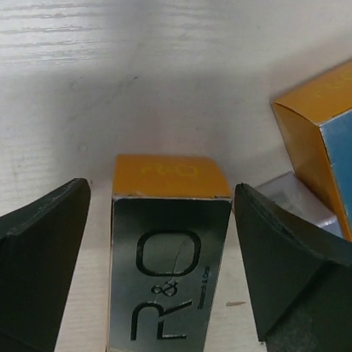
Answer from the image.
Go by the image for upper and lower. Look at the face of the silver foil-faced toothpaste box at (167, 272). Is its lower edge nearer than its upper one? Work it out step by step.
Normal (right, down, forward): (0.11, 0.44, -0.89)
Result: No.
